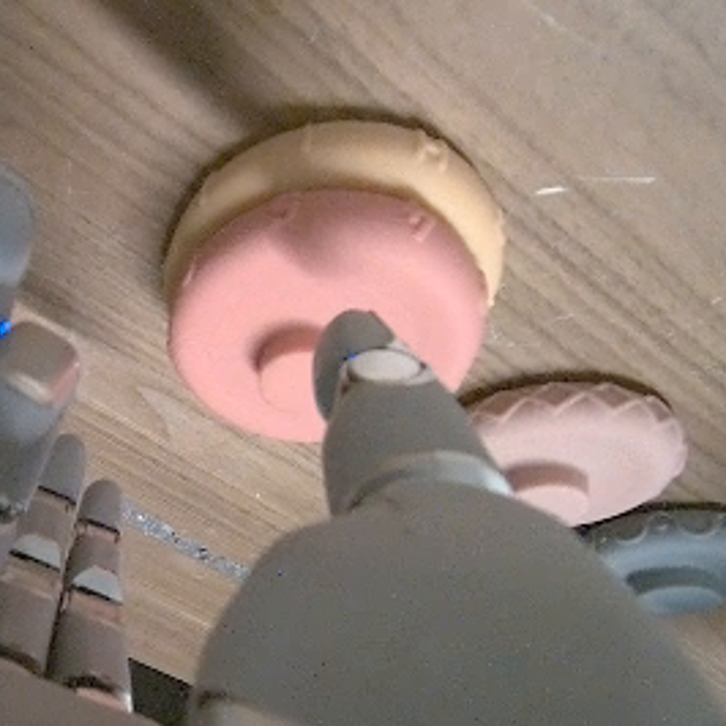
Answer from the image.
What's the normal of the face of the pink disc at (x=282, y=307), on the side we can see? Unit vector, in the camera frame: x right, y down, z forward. [-0.03, 0.72, -0.70]
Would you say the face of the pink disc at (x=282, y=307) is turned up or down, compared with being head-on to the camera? down
